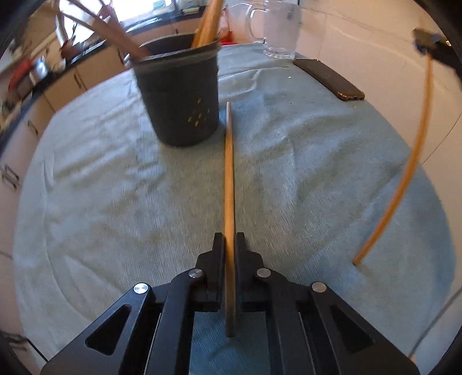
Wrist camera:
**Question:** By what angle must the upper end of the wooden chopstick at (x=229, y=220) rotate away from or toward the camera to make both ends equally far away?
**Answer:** turn it toward the camera by 34°

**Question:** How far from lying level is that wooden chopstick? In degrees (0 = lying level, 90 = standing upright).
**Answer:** 2°

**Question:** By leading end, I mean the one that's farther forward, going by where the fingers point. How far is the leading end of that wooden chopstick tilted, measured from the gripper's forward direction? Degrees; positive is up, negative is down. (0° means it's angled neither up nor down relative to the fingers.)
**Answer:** 45

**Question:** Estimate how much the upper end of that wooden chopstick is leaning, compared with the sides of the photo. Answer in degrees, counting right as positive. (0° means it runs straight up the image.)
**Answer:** 0

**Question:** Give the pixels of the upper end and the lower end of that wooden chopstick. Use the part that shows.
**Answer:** (x=228, y=101) and (x=230, y=337)

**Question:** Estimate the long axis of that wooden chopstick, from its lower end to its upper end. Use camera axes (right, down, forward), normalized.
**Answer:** (-0.01, -0.86, 0.52)

